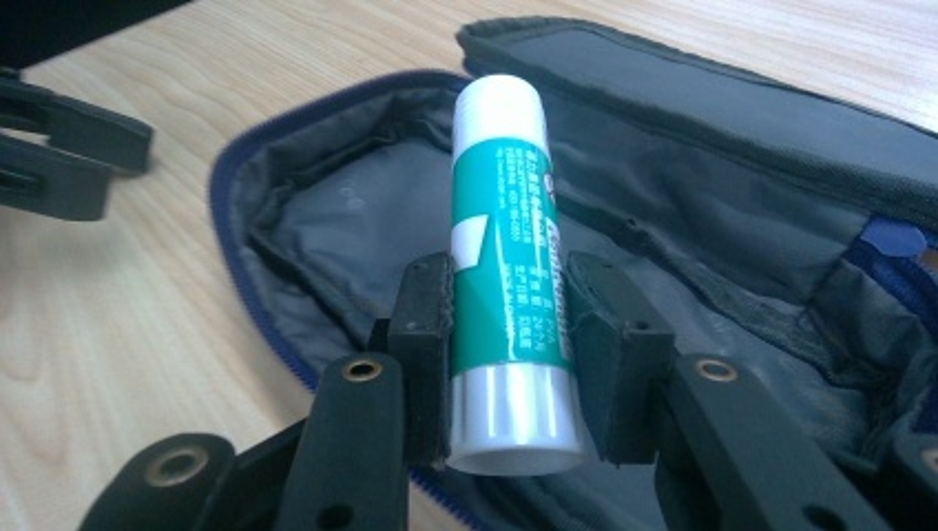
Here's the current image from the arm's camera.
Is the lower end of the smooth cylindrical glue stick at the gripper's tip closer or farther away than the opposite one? closer
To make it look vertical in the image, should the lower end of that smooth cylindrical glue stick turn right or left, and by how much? turn it 4 degrees left
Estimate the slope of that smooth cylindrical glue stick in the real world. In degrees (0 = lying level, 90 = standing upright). 7 degrees
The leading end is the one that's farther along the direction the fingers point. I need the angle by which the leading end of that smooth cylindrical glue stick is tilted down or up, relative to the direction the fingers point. 41 degrees up
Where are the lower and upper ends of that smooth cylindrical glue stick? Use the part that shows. x=523, y=475 and x=492, y=76
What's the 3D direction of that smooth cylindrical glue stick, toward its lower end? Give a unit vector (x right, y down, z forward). (0.03, 0.86, -0.52)
